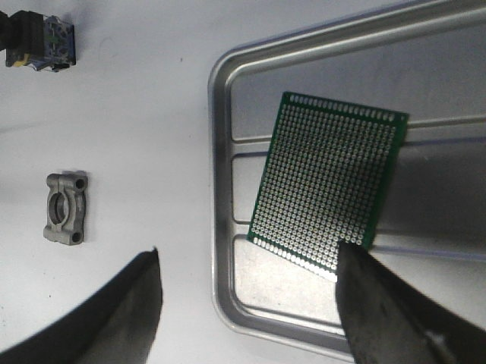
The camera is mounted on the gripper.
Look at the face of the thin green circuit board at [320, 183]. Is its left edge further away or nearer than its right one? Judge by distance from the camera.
further away
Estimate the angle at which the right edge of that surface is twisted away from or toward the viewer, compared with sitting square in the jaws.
34 degrees toward
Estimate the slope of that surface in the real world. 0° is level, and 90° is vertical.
1 degree
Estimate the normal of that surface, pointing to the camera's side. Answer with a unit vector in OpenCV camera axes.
[-0.57, 0.00, -0.82]
